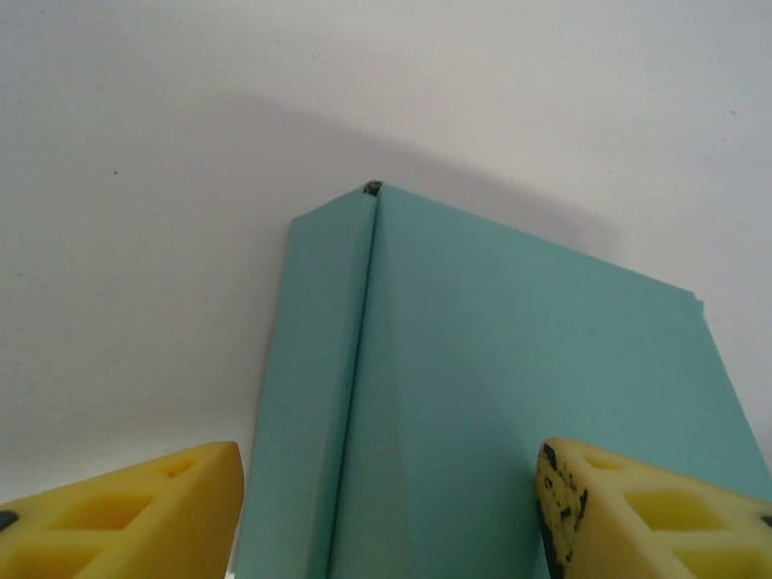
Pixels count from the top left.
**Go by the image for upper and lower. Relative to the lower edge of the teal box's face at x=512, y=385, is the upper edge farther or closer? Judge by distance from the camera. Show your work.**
Normal (right, down, forward): [0.52, -0.41, -0.75]
Result: Farther

